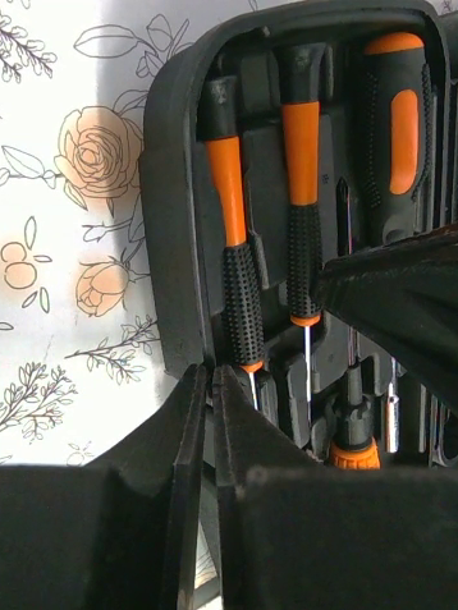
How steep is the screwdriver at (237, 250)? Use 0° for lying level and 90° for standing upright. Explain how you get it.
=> Ends: upper (215, 78); lower (256, 409)
Axis, lower to upper (right, down, forward): [-0.13, -0.92, -0.37]
Up: [0.68, 0.21, -0.71]
Result: 1 degree
